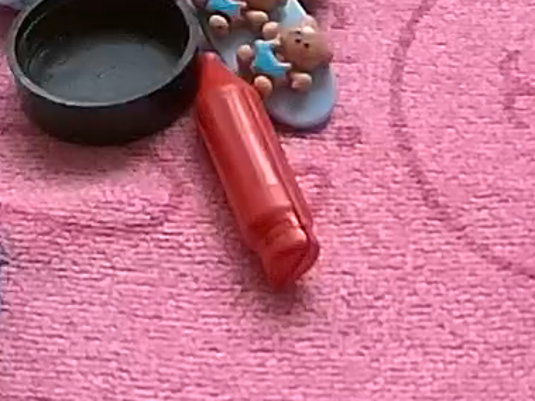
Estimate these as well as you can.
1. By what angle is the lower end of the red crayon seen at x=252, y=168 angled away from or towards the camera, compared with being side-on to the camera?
Towards by 37°.
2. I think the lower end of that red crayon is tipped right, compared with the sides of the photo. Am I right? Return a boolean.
True
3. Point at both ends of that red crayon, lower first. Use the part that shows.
x=299, y=282 and x=206, y=53
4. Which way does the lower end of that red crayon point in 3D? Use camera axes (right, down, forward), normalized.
x=0.31, y=0.76, z=-0.57
